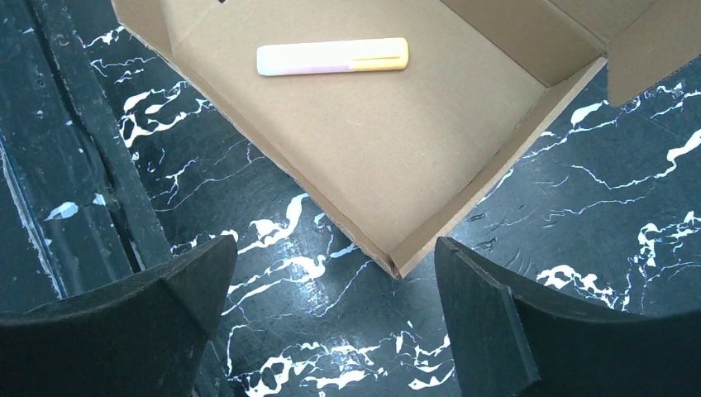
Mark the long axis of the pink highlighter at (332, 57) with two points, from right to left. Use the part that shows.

(407, 52) and (256, 63)

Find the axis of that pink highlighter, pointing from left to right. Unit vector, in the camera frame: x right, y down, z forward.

[0.99, -0.03, -0.11]

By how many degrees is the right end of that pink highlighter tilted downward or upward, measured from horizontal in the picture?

upward by 4 deg

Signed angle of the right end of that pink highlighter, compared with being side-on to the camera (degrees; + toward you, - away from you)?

8

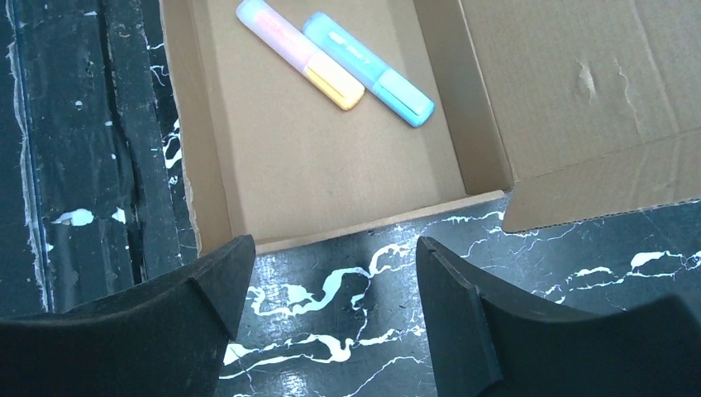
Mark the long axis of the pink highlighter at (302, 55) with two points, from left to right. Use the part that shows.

(240, 4) and (358, 101)

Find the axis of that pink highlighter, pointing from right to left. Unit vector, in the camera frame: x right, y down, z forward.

[-0.75, -0.65, 0.10]

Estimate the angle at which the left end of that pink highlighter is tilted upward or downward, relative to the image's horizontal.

upward by 39 deg

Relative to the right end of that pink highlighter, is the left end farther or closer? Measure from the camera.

farther

